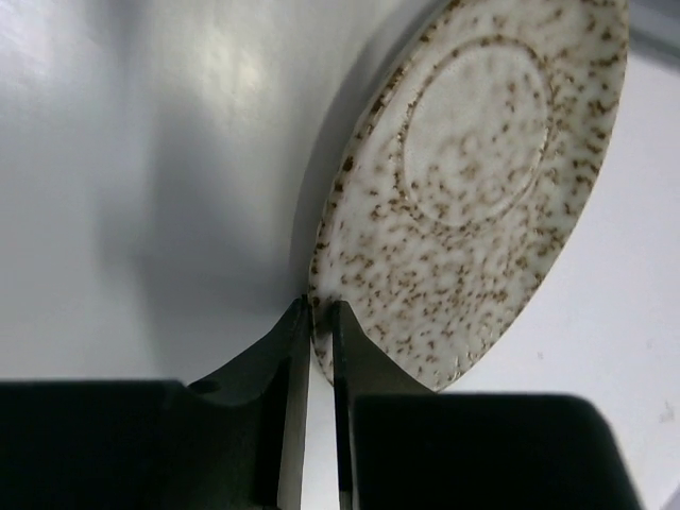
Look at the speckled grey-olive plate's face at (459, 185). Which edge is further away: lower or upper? the lower edge
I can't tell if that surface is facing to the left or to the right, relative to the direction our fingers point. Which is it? to the right
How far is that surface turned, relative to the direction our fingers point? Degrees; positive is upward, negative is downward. 23
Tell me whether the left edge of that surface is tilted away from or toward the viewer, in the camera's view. toward the viewer
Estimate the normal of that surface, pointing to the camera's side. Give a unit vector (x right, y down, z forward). [0.39, 0.42, -0.82]
